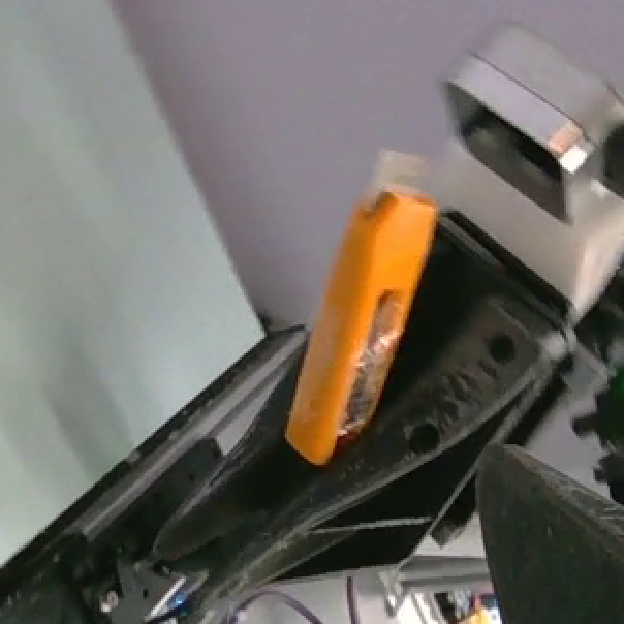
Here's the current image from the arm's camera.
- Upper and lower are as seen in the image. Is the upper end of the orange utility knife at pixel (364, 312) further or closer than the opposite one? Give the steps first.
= Ends: upper (418, 158); lower (311, 462)
Axis, lower to upper (right, down, forward): [0.21, -0.71, -0.67]
Result: Closer
